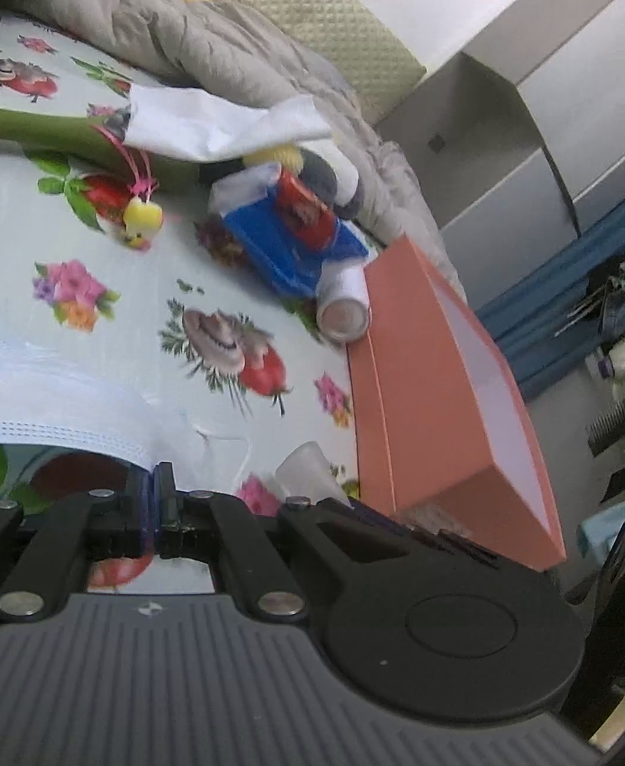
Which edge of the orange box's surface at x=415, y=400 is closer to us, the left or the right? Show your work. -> Normal (right, down, forward): x=-0.67, y=-0.51, z=-0.54
Result: right
